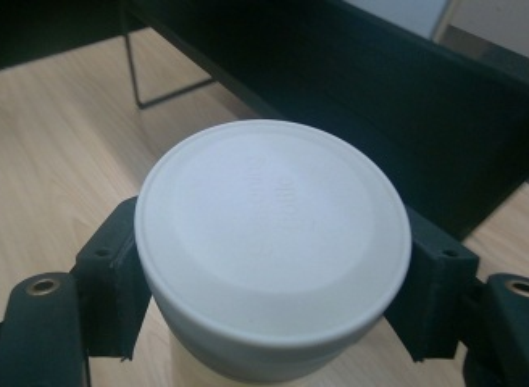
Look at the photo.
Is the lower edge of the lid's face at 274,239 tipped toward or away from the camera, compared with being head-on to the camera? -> toward
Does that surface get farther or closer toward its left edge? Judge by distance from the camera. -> closer
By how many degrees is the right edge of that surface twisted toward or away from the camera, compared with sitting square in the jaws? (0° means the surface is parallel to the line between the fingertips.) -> away by 2 deg
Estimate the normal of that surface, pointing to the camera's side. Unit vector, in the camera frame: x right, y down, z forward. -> x=0.14, y=-0.58, z=-0.80
